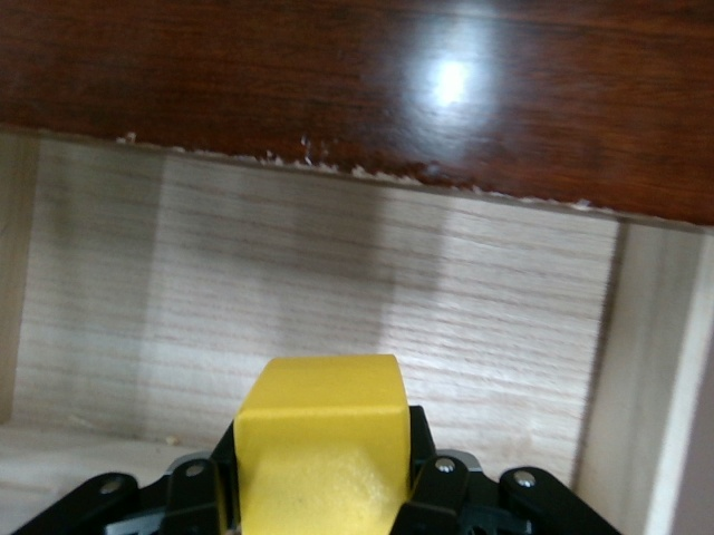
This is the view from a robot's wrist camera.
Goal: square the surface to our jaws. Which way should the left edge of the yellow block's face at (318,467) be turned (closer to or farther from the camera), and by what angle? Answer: turn it 1° farther from the camera
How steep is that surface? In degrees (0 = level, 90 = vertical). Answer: 1°
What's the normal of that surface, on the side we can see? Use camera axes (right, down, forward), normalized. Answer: [0.02, 0.03, -1.00]
